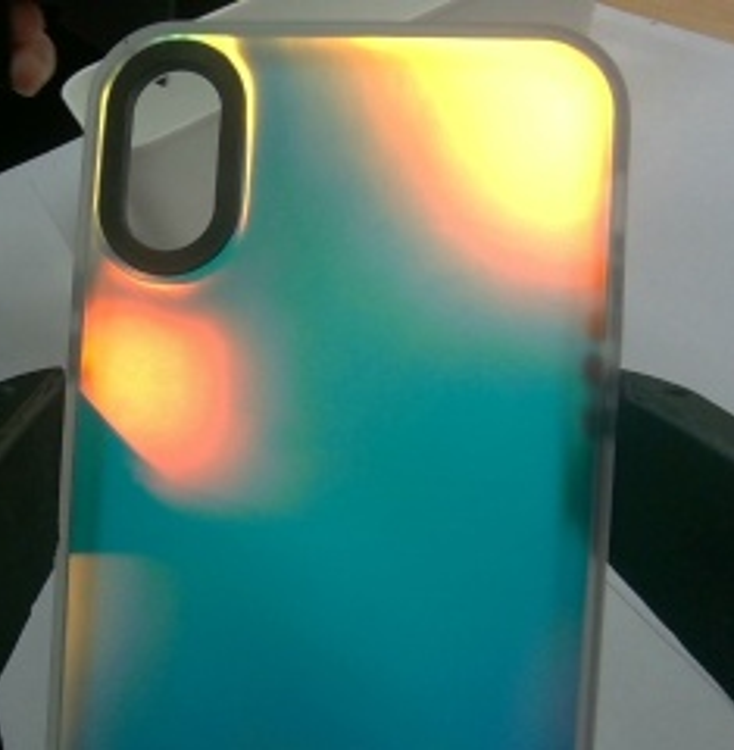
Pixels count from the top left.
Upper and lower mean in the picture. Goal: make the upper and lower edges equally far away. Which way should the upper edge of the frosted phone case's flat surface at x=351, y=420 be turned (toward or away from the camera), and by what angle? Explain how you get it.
Normal (right, down, forward): (0.10, -0.01, -1.00)
Result: Turn it away from the camera by 3 degrees

